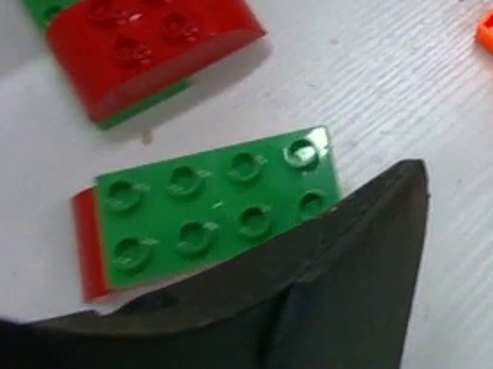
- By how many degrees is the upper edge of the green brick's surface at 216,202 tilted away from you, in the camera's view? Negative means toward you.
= 9
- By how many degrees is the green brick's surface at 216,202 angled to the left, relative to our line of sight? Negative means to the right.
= 15
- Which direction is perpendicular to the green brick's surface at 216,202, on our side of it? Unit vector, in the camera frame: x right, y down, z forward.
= x=-0.22, y=-0.17, z=-0.96
